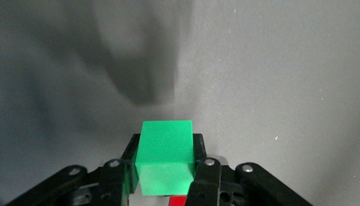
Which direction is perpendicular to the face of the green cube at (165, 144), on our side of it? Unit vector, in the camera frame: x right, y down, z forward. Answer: [0.01, -0.80, -0.60]
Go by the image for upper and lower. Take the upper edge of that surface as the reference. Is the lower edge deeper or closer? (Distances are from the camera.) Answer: Closer.
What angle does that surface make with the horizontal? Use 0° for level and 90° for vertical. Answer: 89 degrees.
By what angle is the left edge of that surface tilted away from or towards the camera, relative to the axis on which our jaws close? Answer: 2 degrees towards.
